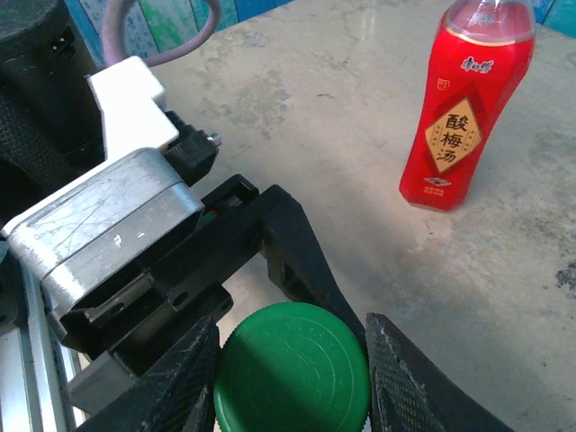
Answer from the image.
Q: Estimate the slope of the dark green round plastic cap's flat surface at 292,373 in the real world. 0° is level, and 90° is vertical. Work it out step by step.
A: Normal (right, down, forward): [0.02, -0.49, -0.87]
Up: [-0.11, -0.56, -0.82]
Result: 9°
